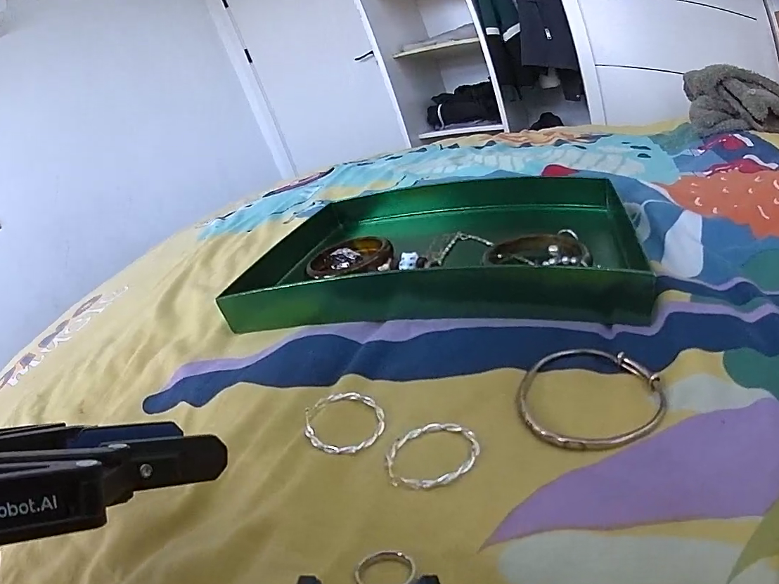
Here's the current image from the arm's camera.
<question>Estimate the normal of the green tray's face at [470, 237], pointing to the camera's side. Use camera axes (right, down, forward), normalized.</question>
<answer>x=-0.23, y=-0.90, z=-0.37</answer>
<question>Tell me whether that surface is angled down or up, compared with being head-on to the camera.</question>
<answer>Up</answer>
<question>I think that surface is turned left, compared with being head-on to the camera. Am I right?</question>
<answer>Yep</answer>
